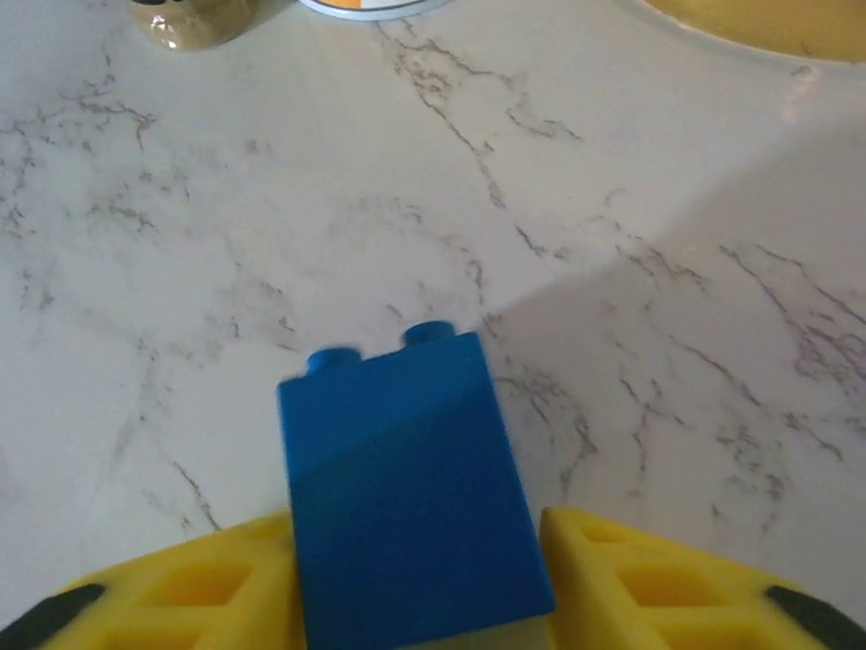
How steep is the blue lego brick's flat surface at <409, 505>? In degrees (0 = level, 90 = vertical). 6 deg.
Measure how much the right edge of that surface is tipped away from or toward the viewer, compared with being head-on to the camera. Toward the viewer by 5 deg.
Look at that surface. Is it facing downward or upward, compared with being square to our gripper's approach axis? Upward.
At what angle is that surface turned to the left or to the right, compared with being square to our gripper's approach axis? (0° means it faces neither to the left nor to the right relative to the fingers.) To the left by 2 deg.
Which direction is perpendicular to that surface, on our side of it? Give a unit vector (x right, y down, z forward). [-0.04, -0.34, -0.94]
